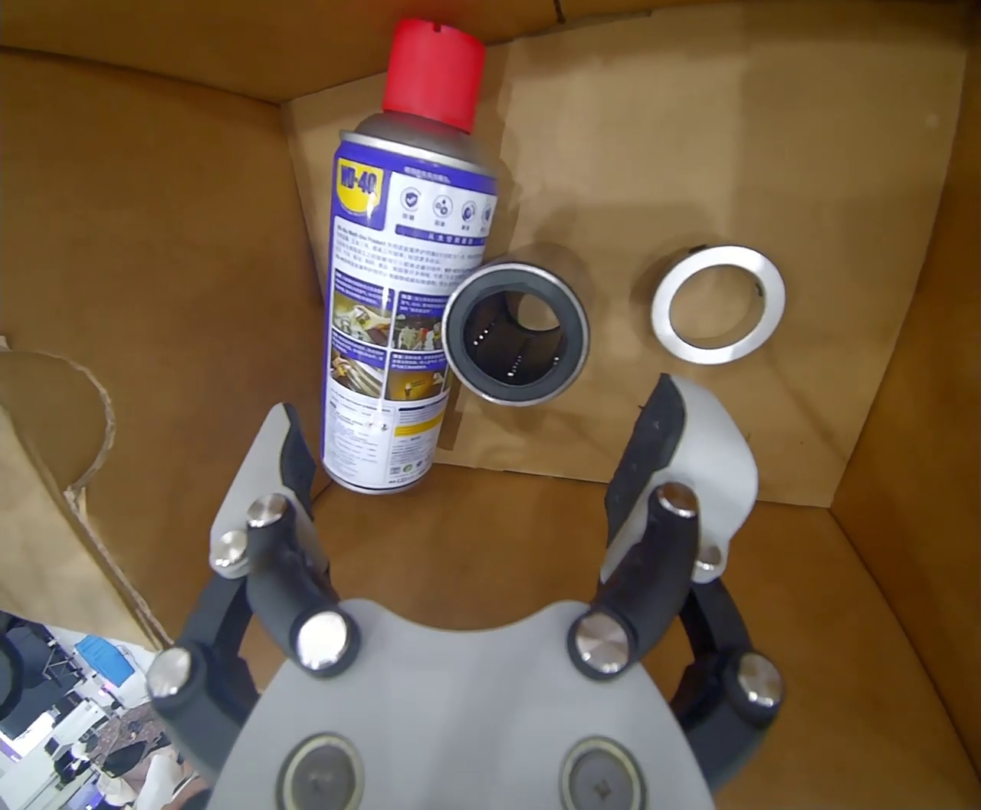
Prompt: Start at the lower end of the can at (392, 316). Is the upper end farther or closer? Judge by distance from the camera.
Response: closer

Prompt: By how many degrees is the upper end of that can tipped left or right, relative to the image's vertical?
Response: 7 degrees right

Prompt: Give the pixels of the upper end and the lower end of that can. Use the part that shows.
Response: (416, 115) and (372, 493)

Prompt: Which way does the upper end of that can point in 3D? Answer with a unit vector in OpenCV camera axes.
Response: x=0.24, y=-0.82, z=-0.52

